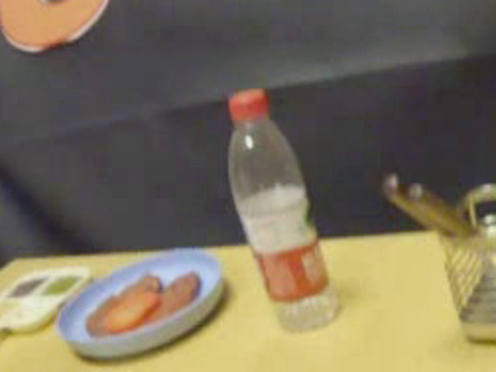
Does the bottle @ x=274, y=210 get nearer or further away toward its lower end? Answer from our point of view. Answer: Further away
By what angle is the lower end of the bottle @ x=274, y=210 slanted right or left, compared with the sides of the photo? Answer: 16° right
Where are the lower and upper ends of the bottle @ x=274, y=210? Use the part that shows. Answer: x=313, y=328 and x=245, y=90
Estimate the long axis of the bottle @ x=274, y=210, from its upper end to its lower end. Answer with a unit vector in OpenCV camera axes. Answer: (0.25, 0.96, 0.16)
